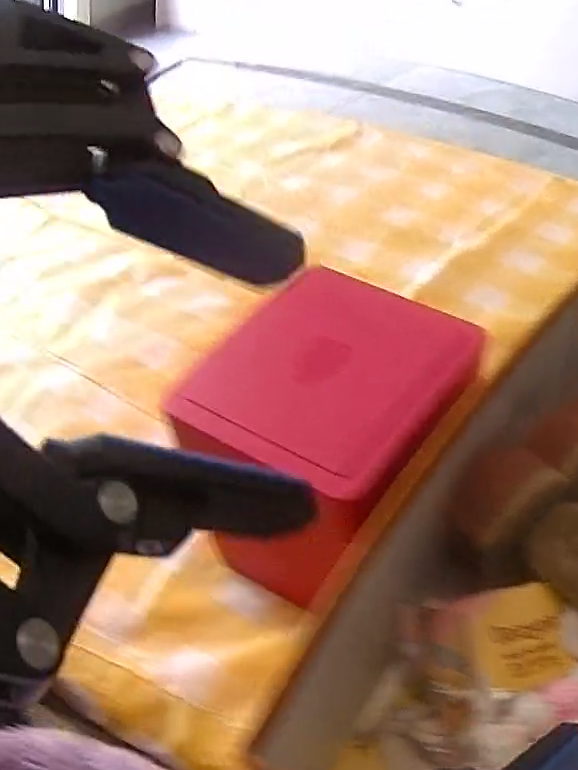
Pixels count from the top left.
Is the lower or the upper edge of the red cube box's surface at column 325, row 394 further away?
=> upper
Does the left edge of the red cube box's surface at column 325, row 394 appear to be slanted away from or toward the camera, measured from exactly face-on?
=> away
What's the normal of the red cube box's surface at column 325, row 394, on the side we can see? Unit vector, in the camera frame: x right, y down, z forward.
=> x=-0.15, y=-0.73, z=-0.67
